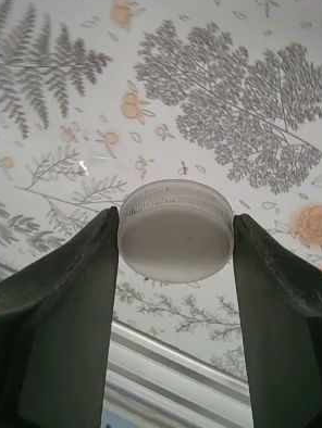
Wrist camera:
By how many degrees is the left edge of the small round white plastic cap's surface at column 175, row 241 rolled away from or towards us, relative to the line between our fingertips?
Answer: towards us by 1 degree
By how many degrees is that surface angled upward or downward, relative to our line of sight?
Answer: downward by 39 degrees
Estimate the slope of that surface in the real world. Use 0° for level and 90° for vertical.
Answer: 21 degrees
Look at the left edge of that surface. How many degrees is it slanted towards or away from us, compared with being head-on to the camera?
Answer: 0 degrees
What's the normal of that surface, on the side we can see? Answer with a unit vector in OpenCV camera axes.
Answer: x=-0.02, y=0.59, z=-0.81
